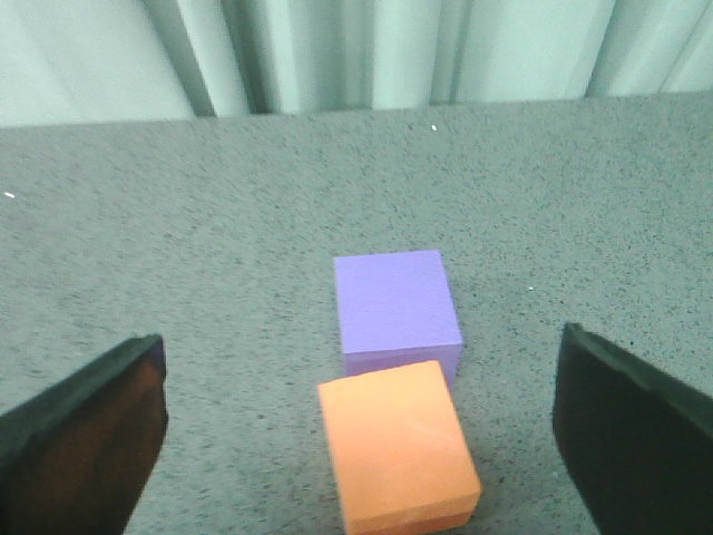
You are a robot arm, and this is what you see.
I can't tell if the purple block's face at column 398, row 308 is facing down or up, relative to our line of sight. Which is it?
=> up
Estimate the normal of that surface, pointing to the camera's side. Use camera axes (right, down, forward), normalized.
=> [-0.03, -0.59, -0.81]
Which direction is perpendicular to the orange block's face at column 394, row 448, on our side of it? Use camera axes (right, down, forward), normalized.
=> [-0.03, -0.61, -0.79]
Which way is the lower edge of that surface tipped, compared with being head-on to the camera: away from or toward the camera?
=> toward
